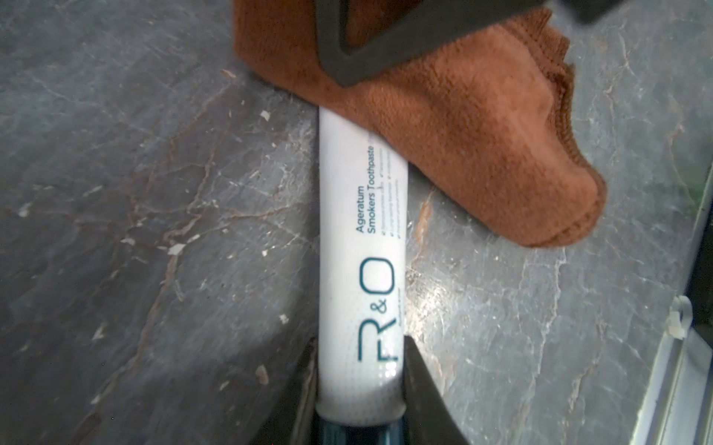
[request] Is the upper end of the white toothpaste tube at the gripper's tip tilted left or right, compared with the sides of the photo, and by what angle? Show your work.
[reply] Ends: upper (x=363, y=107); lower (x=360, y=426)
Result: 0 degrees
